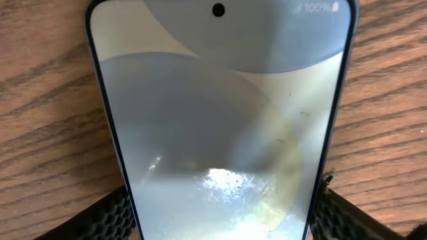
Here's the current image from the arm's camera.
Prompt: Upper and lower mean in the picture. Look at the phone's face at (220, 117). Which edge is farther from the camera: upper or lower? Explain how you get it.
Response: Normal (right, down, forward): x=-0.01, y=0.45, z=-0.89
Result: the lower edge

